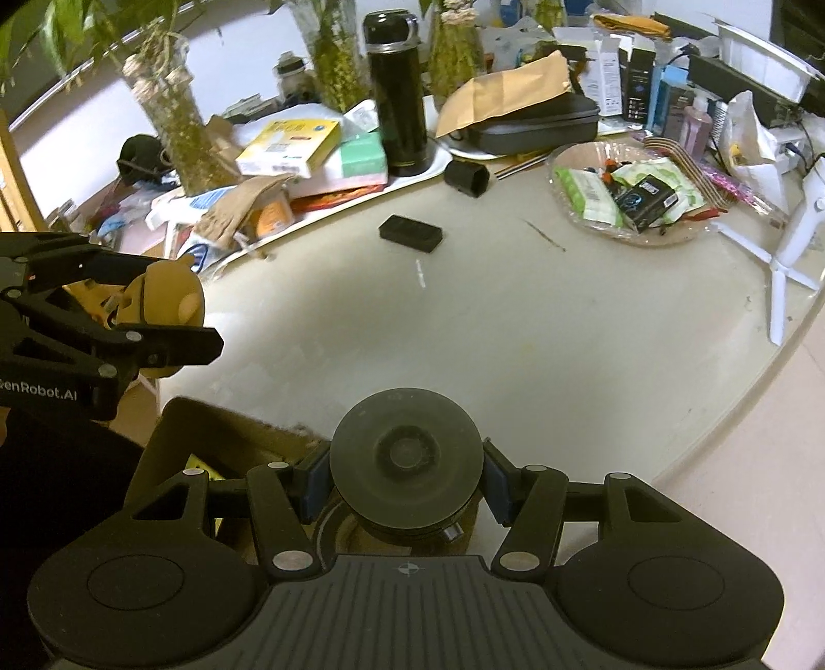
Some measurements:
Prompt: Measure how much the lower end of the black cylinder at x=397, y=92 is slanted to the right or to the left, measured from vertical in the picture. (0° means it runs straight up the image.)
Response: 6 degrees to the right

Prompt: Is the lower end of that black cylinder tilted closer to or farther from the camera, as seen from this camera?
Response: farther from the camera

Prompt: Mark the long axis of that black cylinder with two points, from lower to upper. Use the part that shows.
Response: x=406, y=176 and x=388, y=10

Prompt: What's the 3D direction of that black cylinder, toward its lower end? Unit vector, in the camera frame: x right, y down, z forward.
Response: (0.07, 0.59, 0.80)

